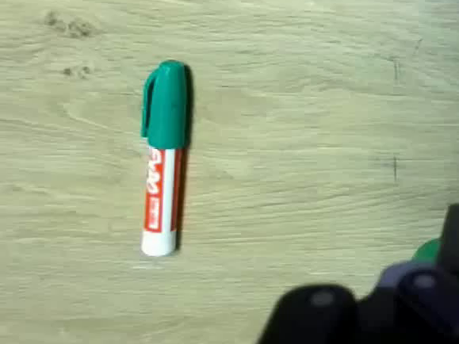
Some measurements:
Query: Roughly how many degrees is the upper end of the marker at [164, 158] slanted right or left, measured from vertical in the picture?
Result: 1° right
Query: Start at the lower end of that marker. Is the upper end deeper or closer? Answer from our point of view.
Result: closer
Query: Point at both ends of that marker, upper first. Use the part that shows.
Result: [165, 59] and [162, 255]
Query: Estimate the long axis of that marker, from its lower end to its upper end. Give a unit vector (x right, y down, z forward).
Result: (0.05, -0.88, -0.46)
